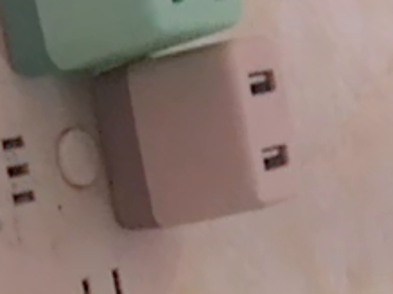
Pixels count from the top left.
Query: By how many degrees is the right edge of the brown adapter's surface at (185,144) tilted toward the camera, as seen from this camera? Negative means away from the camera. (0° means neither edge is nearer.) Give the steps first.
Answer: Normal (right, down, forward): x=-0.54, y=0.15, z=-0.83
Result: 34
